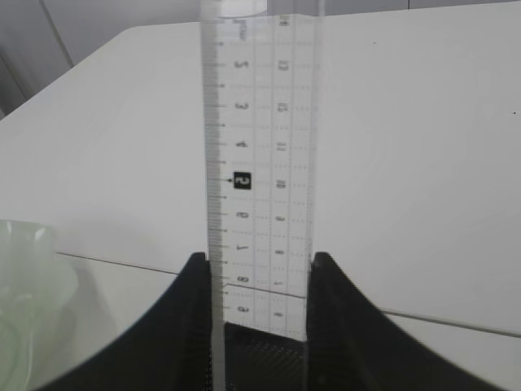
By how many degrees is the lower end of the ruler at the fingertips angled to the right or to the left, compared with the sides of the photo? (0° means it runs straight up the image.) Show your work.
Ends: lower (265, 388); upper (262, 0)
Result: 0°
